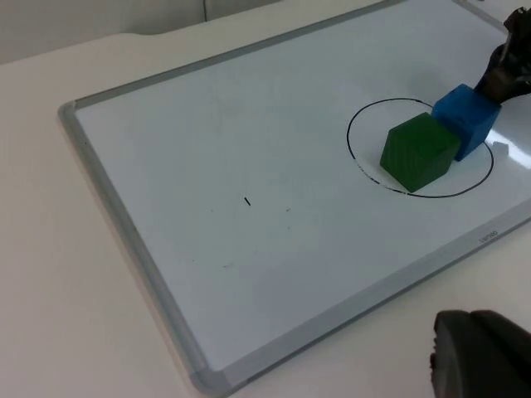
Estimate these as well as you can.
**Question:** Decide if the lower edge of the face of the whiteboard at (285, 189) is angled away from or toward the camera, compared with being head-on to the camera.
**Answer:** Toward the camera

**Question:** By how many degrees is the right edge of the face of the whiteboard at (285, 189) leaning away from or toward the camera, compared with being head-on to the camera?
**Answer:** 2° away from the camera

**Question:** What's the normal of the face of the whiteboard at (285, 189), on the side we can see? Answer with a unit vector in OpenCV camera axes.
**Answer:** [0.00, -0.66, -0.75]

